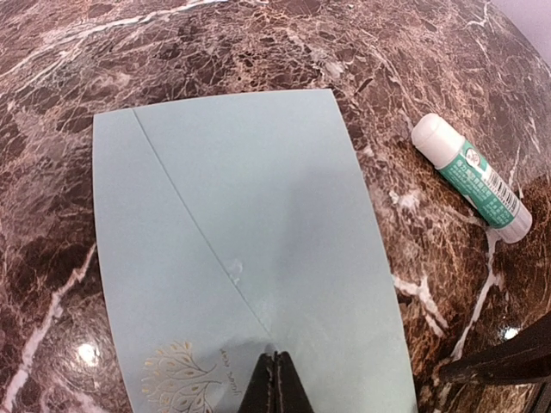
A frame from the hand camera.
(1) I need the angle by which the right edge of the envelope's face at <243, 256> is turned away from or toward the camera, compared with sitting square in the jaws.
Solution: Away from the camera by 13 degrees.
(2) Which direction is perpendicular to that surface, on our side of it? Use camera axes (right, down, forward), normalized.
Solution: x=0.22, y=-0.29, z=-0.93
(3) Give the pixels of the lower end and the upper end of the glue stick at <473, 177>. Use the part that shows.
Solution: <523, 237> and <418, 122>
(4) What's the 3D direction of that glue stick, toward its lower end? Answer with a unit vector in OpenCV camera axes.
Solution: x=0.77, y=0.64, z=-0.03
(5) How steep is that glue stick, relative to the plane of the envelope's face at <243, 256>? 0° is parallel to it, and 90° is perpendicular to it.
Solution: 1 degree.
